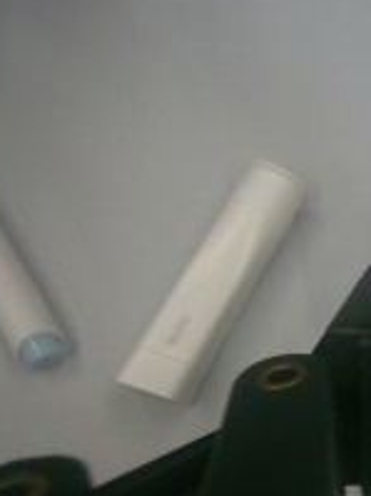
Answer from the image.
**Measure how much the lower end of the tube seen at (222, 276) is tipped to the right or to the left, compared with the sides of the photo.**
32 degrees to the left

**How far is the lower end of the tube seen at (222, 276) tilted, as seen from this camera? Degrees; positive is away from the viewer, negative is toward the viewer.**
-14

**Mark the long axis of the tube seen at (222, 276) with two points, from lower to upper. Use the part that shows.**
(149, 393) and (287, 172)

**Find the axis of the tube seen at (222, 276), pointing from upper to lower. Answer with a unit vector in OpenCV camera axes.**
x=-0.49, y=0.84, z=-0.24

